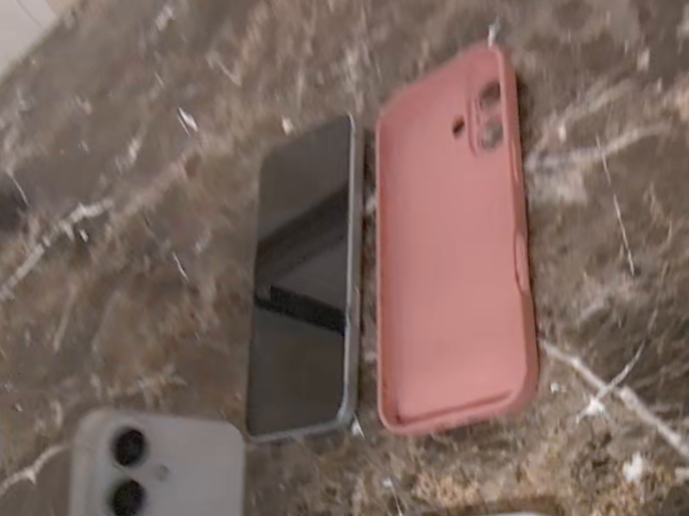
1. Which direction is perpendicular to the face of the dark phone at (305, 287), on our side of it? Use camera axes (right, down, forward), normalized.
(-0.73, -0.33, -0.60)
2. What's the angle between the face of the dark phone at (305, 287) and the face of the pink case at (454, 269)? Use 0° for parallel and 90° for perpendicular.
1 degree
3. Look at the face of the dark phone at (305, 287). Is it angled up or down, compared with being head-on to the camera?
Up
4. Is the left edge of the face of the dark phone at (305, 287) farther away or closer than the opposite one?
Farther away
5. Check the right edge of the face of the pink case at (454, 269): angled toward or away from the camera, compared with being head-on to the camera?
Toward the camera
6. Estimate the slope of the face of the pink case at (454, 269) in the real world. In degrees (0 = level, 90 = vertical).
1 degree
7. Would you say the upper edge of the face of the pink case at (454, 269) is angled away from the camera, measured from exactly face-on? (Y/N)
Y
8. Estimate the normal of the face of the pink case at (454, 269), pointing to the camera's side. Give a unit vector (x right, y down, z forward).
(-0.72, -0.33, -0.61)
